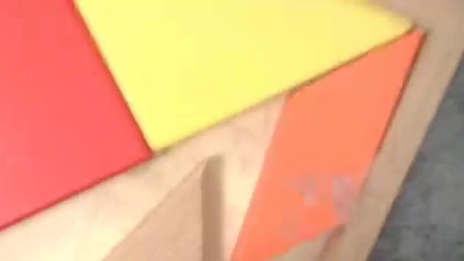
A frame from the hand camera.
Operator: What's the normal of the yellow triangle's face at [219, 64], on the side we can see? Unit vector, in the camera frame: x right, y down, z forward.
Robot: (0.08, 0.07, -0.99)
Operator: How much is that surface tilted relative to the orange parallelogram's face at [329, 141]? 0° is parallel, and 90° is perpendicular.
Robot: 3 degrees.
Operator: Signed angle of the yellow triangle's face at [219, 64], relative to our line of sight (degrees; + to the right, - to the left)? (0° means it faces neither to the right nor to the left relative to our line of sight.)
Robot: 3
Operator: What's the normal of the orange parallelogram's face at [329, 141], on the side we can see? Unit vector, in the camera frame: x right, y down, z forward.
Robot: (0.02, 0.09, -1.00)
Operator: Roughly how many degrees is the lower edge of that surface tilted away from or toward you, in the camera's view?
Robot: 7 degrees away from me.
